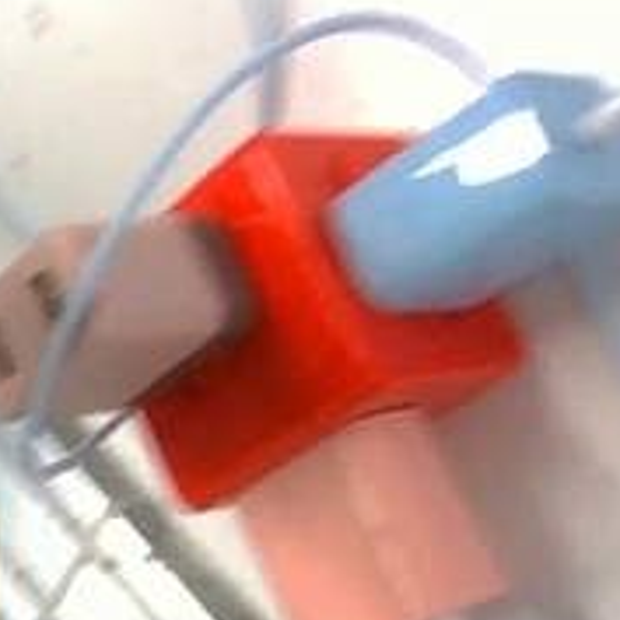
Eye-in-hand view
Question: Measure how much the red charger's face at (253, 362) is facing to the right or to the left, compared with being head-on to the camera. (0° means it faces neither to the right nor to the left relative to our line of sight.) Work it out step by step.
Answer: Normal (right, down, forward): [-0.57, 0.08, -0.82]
Result: to the left by 37°

